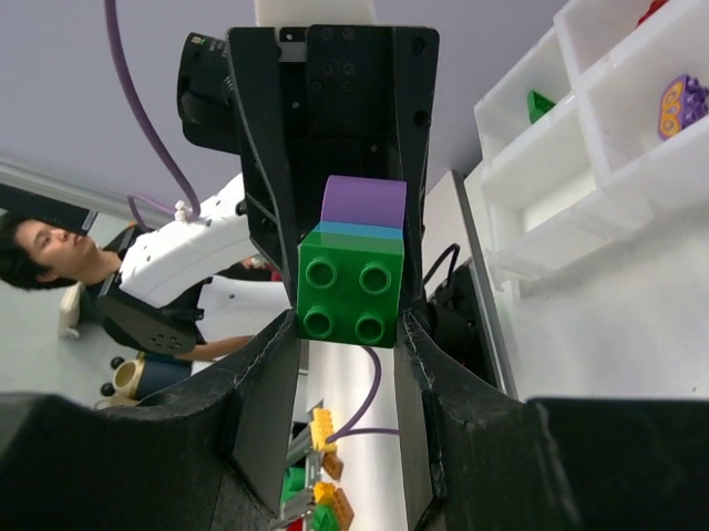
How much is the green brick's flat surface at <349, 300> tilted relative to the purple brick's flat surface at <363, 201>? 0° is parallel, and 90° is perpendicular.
37°.

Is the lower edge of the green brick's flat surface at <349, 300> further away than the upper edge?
Yes.

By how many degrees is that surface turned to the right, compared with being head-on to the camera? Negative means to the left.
-2

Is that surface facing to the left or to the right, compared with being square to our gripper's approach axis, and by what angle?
Right by 1°.

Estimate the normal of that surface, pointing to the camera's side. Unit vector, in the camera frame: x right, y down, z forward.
x=-0.02, y=0.29, z=-0.96

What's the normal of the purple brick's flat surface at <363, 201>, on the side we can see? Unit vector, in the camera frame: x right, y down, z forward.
x=-0.02, y=-0.34, z=-0.94

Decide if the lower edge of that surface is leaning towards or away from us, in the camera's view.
Towards.

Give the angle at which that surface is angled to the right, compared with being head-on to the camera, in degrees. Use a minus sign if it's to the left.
0

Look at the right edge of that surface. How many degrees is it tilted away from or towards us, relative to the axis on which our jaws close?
Away by 1°.

